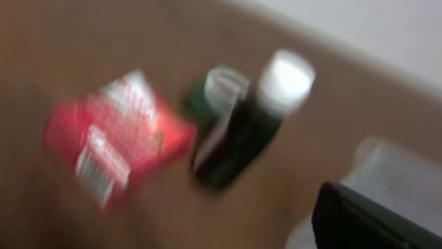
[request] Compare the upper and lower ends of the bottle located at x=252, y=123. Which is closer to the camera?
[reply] upper
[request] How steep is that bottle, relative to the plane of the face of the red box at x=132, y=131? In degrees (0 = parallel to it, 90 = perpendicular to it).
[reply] 82 degrees
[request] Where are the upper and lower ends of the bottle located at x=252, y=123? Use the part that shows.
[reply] x=305, y=60 and x=201, y=184
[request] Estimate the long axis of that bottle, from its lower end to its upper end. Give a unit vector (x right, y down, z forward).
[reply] [0.54, -0.70, -0.47]
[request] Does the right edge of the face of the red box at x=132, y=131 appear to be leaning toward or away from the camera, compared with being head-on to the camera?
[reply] away
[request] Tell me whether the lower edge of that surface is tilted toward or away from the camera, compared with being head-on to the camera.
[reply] toward
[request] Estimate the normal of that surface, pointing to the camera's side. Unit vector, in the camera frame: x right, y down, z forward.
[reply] [0.51, -0.62, -0.59]
